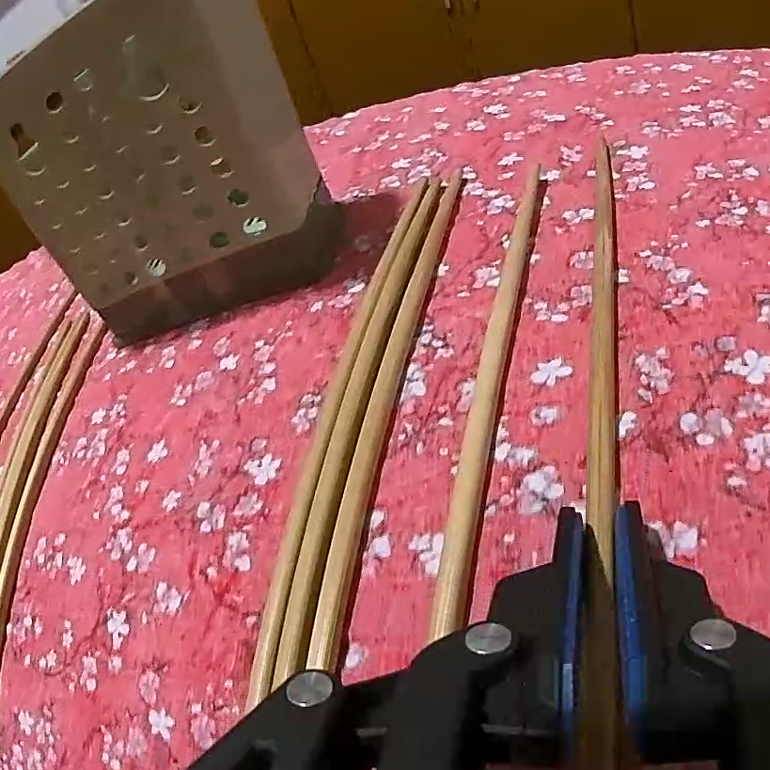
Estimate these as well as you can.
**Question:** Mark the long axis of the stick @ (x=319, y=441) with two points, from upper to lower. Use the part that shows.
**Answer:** (x=422, y=179) and (x=256, y=712)

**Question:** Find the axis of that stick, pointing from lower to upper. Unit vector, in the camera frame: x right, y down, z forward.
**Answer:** x=0.24, y=-0.78, z=0.57

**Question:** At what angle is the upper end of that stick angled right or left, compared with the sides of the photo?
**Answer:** 17° right.

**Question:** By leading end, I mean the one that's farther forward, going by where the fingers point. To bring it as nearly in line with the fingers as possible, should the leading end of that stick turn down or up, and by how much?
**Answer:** Turn it 36° down.

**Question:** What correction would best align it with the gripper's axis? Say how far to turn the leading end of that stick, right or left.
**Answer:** Turn it 1° left.

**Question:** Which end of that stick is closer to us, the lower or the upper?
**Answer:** Lower.

